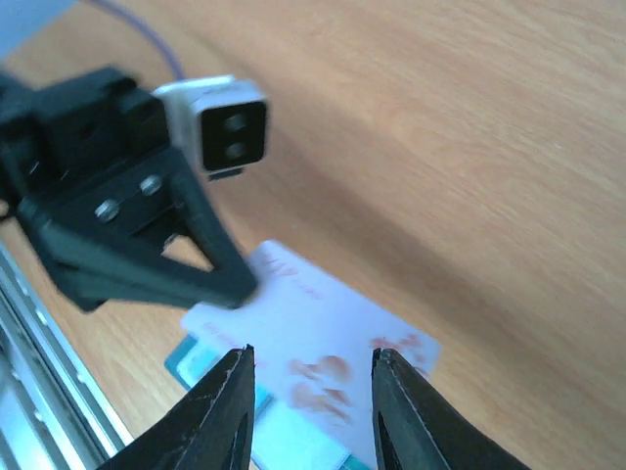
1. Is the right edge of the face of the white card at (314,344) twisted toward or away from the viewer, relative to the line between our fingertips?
Away.
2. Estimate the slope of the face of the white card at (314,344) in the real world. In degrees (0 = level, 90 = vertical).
27 degrees.
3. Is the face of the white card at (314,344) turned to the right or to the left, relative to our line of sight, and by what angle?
9 degrees right.
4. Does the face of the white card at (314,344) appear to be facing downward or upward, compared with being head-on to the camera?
Up.
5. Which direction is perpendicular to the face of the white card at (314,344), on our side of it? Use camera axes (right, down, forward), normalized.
x=0.14, y=-0.67, z=-0.73
